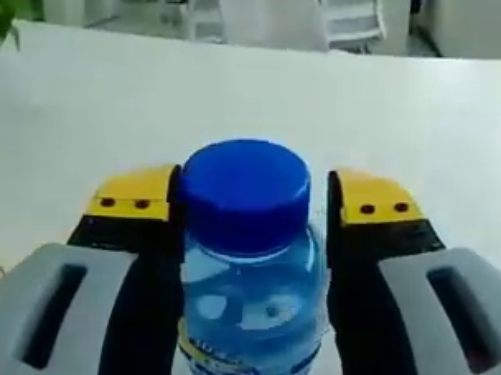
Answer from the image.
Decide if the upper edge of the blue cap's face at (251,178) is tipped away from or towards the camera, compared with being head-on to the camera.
Away from the camera.

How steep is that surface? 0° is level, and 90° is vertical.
9°.

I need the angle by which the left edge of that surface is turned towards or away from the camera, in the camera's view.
1° towards the camera.

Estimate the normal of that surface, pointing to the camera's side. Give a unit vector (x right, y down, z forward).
[0.01, -0.66, -0.75]

